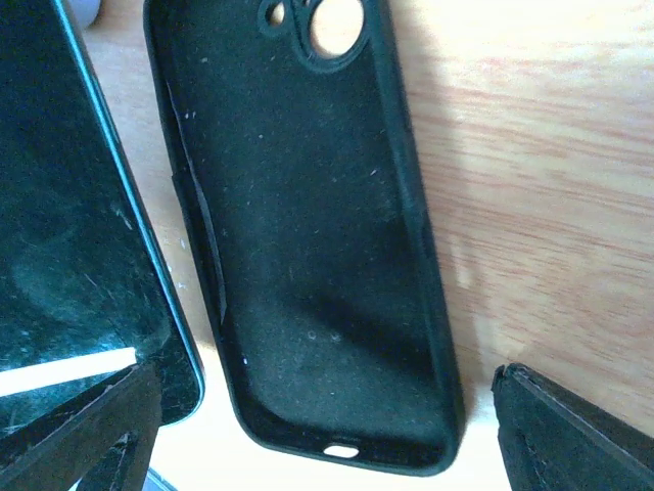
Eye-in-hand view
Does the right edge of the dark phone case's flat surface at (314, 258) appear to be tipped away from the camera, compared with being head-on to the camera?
no

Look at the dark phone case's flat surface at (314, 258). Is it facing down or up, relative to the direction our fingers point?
up

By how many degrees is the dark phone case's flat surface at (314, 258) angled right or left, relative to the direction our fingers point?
30 degrees left

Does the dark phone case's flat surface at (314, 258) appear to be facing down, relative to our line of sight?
yes

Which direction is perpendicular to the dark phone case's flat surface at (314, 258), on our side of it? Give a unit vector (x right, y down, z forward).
x=-0.49, y=0.20, z=-0.85

